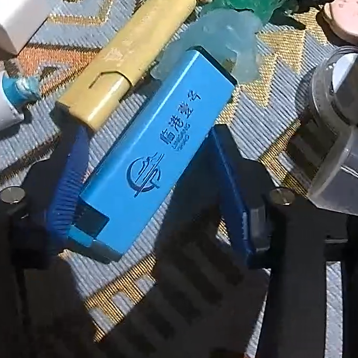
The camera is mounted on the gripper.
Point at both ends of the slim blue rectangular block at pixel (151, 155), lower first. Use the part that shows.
(84, 249) and (214, 58)

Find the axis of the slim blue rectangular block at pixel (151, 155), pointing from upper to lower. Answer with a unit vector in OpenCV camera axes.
x=-0.52, y=0.84, z=-0.17

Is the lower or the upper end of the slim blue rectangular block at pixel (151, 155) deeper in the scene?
upper

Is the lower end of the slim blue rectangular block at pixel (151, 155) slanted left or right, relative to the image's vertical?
left

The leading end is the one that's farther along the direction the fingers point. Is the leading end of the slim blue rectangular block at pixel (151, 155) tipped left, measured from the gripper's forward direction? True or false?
false

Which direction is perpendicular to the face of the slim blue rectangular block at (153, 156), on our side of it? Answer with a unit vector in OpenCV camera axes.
x=0.52, y=0.15, z=-0.84

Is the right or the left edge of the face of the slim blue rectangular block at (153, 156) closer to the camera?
left

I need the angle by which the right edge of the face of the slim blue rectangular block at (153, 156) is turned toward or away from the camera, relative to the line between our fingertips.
away by 25°

